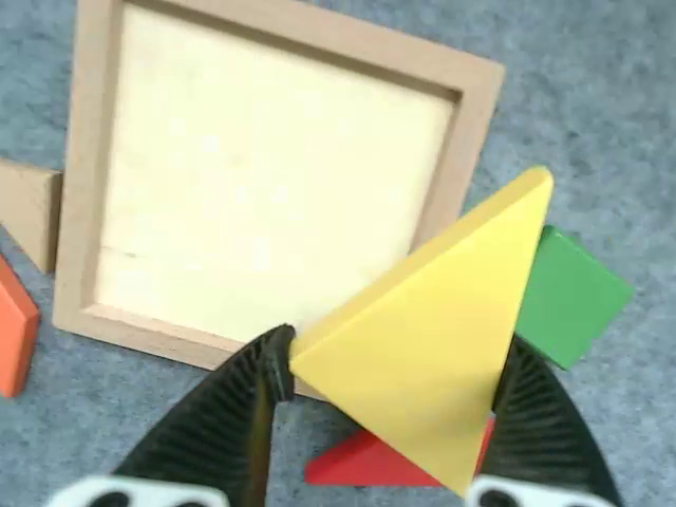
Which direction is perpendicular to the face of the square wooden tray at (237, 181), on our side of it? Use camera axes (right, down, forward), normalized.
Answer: [-0.06, 0.27, -0.96]
